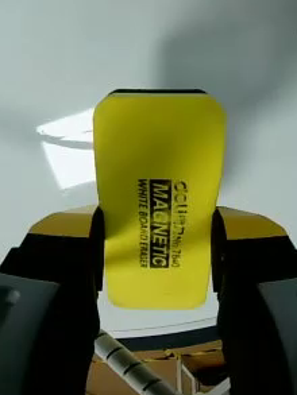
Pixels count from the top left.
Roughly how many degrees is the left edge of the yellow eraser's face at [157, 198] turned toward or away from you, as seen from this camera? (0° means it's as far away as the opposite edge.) 1 deg away.
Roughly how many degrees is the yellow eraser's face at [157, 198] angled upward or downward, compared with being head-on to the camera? 27 deg down.
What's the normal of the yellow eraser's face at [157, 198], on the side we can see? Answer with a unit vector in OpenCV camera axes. [-0.04, 0.45, -0.89]
